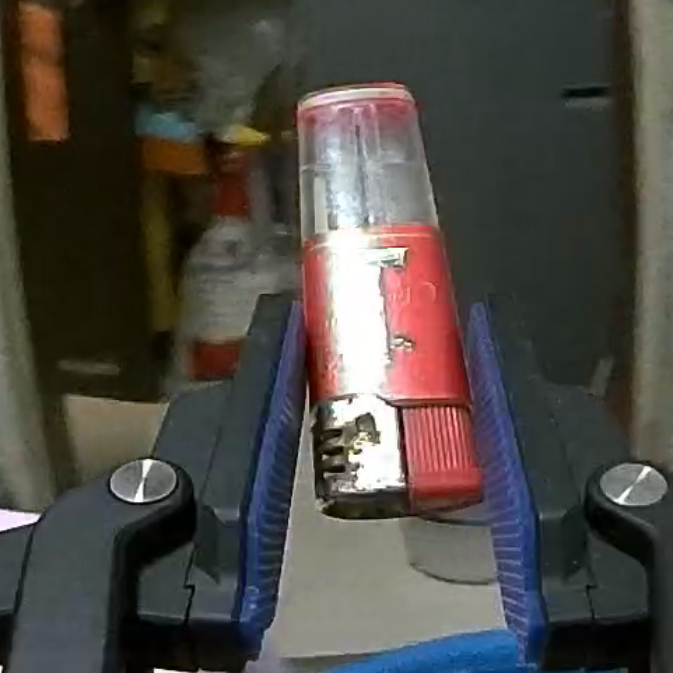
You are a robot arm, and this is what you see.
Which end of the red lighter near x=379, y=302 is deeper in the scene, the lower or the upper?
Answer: the upper end
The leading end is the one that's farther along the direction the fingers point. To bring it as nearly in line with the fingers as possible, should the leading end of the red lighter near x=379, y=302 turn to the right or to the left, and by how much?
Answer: turn it 6° to the right
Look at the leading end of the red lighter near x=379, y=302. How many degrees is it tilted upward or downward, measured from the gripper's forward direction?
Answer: 28° upward
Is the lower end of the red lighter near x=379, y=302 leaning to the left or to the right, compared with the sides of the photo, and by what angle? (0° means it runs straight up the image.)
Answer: 7° to the right
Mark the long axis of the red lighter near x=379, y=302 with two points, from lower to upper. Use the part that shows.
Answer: x=405, y=518 and x=353, y=85
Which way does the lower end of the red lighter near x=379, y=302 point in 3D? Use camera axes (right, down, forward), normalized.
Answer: [0.07, 0.85, -0.52]
